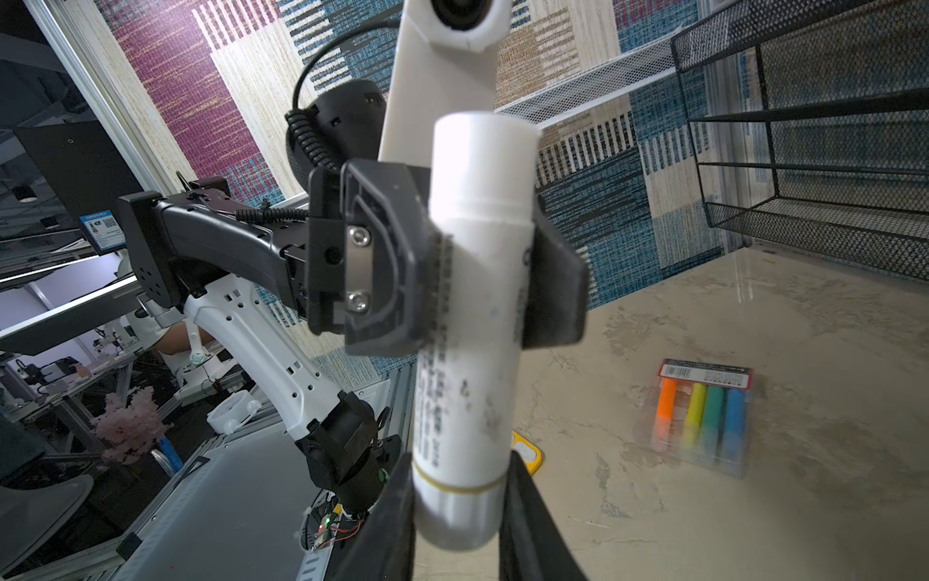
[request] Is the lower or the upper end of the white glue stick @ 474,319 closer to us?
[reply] upper
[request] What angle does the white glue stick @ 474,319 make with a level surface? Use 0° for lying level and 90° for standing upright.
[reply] 62°
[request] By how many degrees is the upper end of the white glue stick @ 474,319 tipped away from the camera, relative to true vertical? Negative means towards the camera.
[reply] 8
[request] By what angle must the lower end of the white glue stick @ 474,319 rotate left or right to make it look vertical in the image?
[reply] turn it 4° right
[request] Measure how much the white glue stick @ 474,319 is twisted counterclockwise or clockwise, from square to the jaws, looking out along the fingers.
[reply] 4° clockwise
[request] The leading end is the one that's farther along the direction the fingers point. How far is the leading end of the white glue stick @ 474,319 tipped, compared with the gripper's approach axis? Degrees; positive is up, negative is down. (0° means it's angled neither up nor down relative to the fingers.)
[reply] 72
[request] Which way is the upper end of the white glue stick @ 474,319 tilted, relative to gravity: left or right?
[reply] right
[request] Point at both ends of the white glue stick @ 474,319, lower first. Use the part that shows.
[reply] 456,550 and 490,112
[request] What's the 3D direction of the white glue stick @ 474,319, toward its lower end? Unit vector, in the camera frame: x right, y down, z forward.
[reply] (-0.07, 0.98, 0.16)
